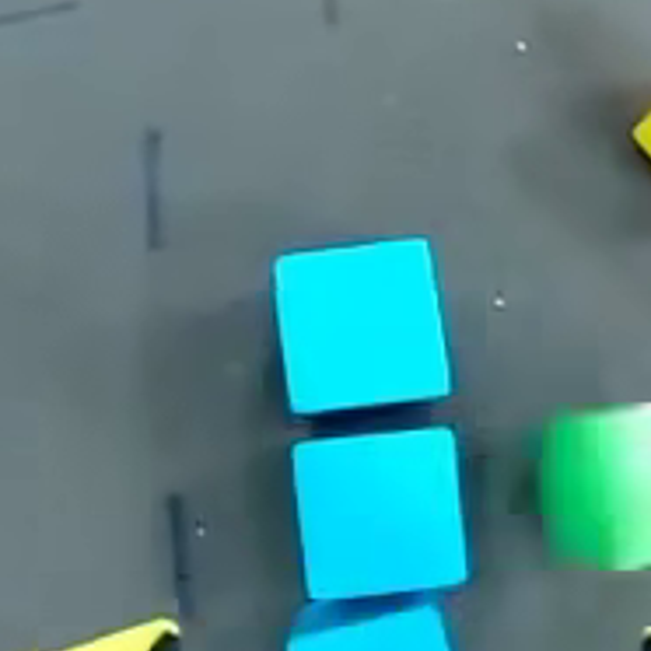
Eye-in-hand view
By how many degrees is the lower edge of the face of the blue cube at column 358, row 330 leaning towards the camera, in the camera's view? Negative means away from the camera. 8
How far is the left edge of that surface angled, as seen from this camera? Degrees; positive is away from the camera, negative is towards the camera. 1
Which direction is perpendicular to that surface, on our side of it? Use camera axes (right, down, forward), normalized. (-0.06, -0.14, -0.99)
